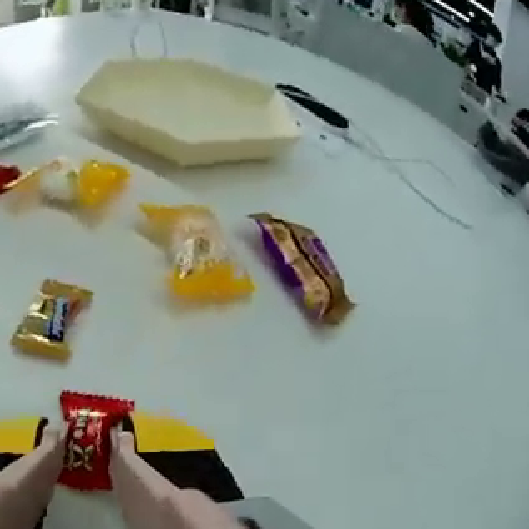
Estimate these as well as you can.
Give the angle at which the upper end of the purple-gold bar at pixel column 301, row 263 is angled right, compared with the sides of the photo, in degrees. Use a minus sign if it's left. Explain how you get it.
Ends: upper column 259, row 209; lower column 339, row 318
Result: -36
